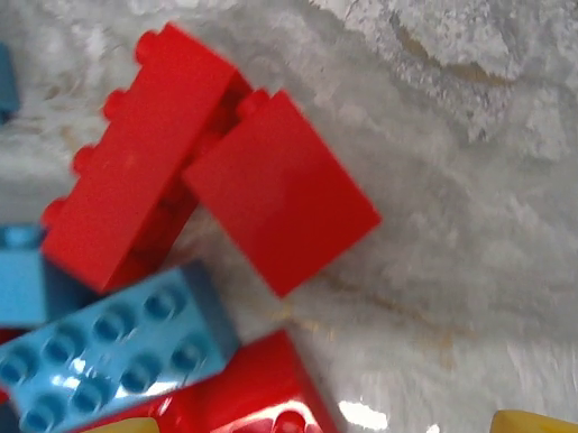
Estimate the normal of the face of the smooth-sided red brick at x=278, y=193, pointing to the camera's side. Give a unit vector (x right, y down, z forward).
x=-0.12, y=0.05, z=-0.99
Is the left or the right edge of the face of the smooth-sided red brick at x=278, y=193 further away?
The left edge.
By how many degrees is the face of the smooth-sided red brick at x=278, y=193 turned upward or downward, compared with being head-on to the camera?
0°.
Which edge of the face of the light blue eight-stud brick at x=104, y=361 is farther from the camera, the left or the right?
The left edge.
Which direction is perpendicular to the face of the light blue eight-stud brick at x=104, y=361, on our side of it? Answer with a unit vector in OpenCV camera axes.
x=-0.11, y=0.03, z=-0.99
